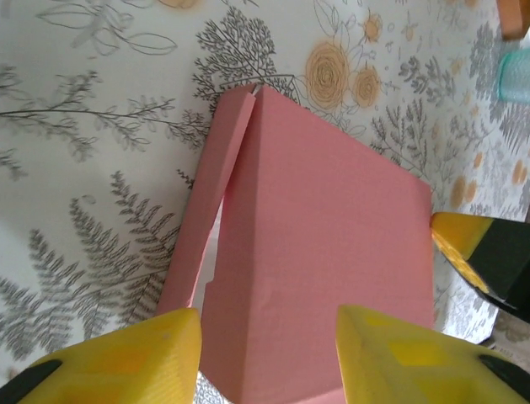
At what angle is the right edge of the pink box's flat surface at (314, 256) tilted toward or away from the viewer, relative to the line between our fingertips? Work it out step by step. Normal (right, down, forward): [0.69, -0.11, -0.72]
Line between the fingertips: [1.00, -0.02, -0.01]
Result: 44 deg away
